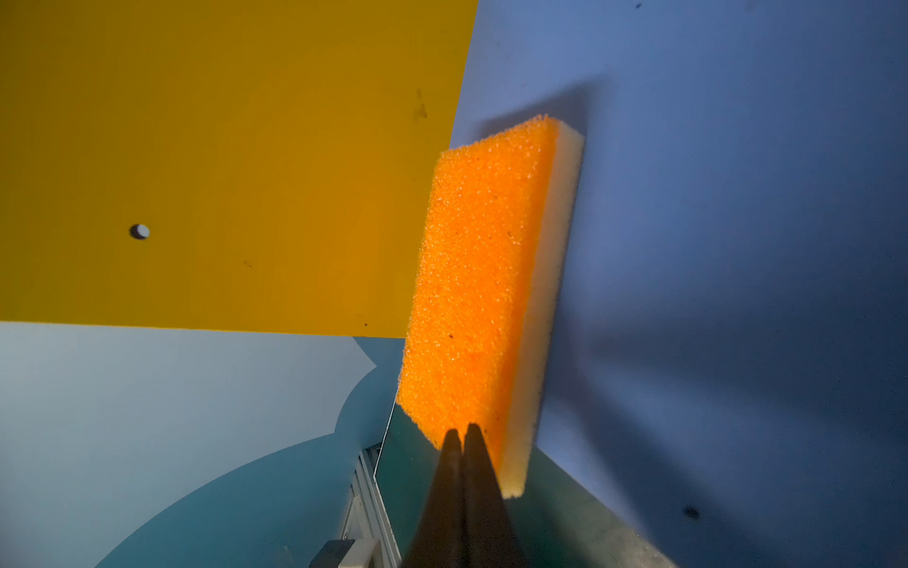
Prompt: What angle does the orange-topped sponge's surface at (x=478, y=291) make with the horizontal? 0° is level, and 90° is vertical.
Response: 4°.

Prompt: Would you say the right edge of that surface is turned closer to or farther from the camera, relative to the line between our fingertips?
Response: Closer.

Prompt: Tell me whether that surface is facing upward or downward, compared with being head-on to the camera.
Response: Up.

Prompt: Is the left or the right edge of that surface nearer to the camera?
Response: Right.

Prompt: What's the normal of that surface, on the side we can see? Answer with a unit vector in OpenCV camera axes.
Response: (-0.78, -0.11, -0.61)

